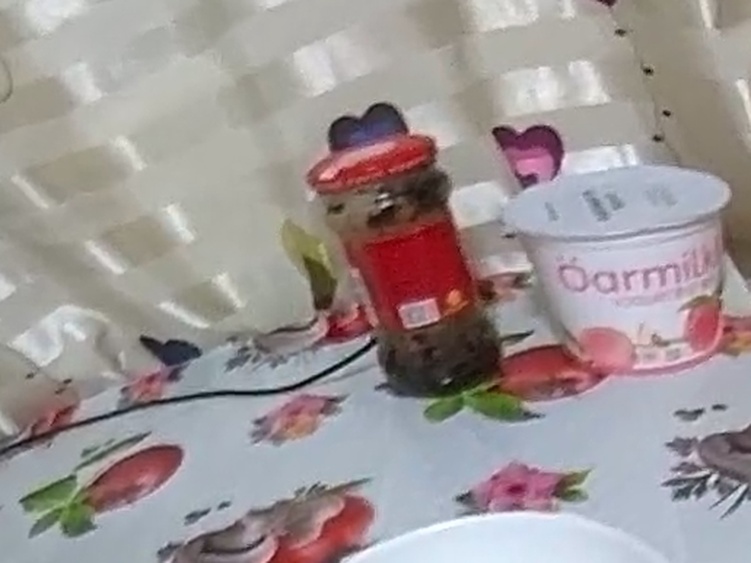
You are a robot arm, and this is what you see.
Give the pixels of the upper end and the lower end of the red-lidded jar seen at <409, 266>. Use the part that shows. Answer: <367, 141> and <447, 393>
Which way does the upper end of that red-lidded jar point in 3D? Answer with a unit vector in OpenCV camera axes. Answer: (-0.28, -0.90, -0.34)
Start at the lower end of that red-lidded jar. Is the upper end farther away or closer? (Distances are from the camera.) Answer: closer
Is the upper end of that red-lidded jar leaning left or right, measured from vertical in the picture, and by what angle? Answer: 17° left
